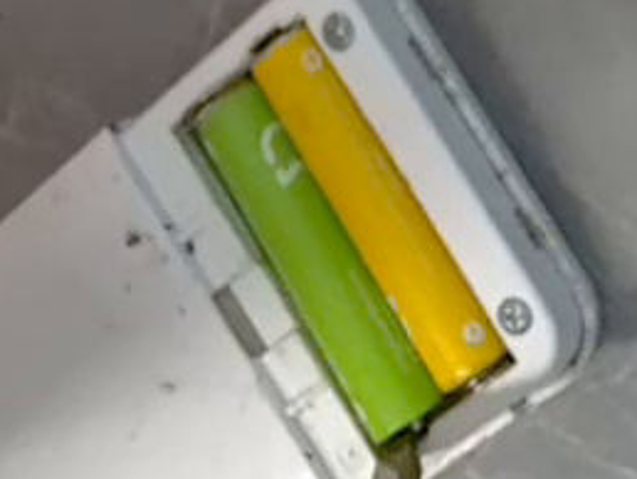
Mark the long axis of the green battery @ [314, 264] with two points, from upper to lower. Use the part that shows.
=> [211, 99] and [415, 426]
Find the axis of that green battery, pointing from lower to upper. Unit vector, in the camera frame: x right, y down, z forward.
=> x=-0.55, y=-0.82, z=0.14
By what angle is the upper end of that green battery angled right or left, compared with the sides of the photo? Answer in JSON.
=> {"direction": "left", "degrees": 32}
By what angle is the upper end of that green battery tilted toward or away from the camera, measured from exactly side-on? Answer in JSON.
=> {"direction": "away", "degrees": 8}
